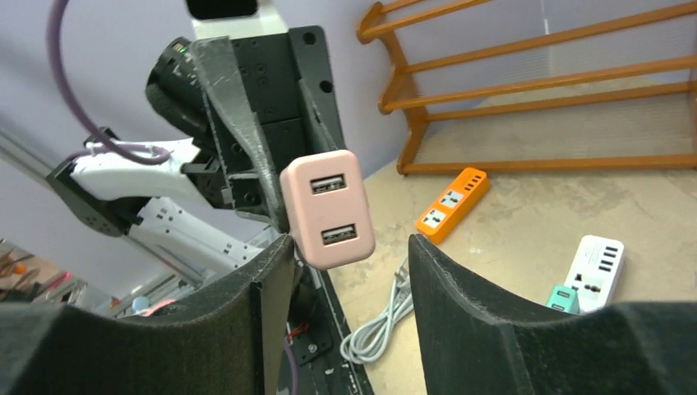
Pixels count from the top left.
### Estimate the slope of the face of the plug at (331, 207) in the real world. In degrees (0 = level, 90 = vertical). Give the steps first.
Normal (right, down, forward): (0.19, 0.02, -0.98)
Up: (-0.47, -0.63, -0.61)
Result: 60°.

